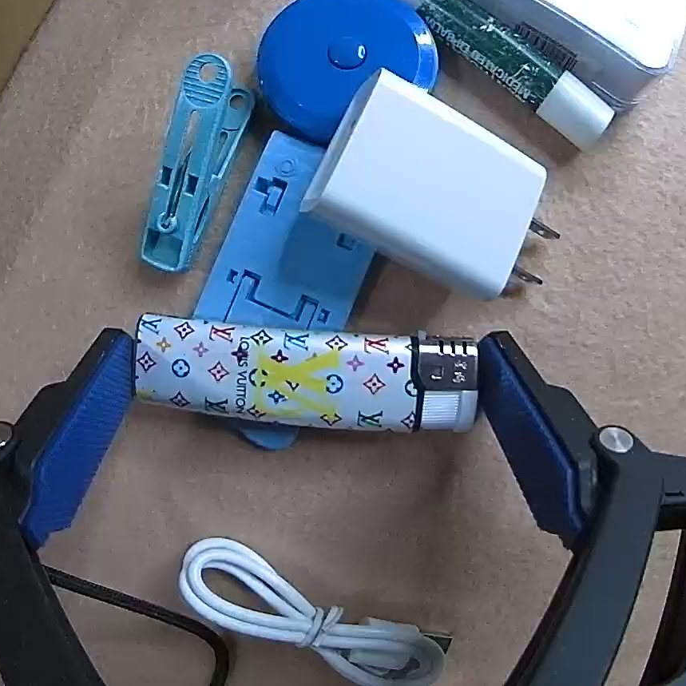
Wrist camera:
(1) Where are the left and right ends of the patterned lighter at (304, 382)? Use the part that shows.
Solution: (131, 354) and (479, 394)
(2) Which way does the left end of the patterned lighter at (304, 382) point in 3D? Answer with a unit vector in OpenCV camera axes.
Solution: [-0.99, -0.10, -0.02]
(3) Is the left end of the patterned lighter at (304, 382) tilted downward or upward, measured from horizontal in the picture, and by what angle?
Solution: upward by 6°
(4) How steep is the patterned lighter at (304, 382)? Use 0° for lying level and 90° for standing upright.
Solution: 3°
